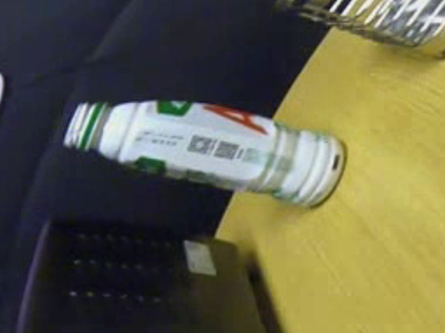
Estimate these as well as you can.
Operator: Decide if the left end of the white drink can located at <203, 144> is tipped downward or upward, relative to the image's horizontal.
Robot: Upward
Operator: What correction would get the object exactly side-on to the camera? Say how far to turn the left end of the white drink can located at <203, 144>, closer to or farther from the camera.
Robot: Turn it farther from the camera by 8°
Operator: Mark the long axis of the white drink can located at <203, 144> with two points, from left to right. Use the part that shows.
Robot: <66, 126> and <339, 176>
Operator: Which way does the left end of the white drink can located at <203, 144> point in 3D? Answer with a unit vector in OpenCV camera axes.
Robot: x=-0.95, y=-0.27, z=-0.18
